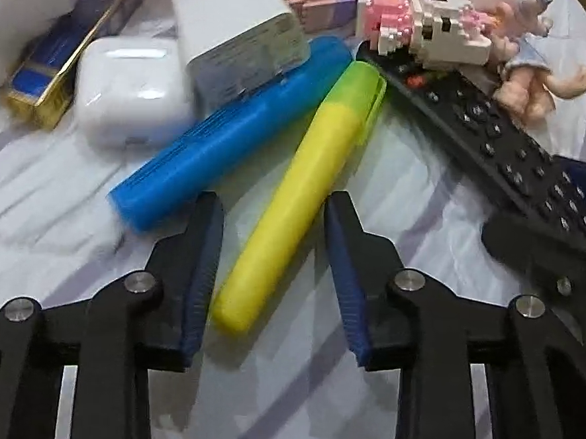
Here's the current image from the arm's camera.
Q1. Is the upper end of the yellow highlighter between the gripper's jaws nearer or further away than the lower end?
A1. Further away.

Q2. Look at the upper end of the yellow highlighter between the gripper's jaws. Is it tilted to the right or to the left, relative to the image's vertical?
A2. To the right.

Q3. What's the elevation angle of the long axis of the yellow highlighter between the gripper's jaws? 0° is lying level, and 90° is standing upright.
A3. 3 degrees.

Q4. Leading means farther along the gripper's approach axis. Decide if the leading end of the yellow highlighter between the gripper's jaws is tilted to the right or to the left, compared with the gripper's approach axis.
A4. To the right.

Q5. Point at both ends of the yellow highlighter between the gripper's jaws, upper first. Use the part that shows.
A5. (x=369, y=64) and (x=223, y=330)

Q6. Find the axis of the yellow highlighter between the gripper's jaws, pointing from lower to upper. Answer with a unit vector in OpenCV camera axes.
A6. [0.45, -0.83, 0.32]

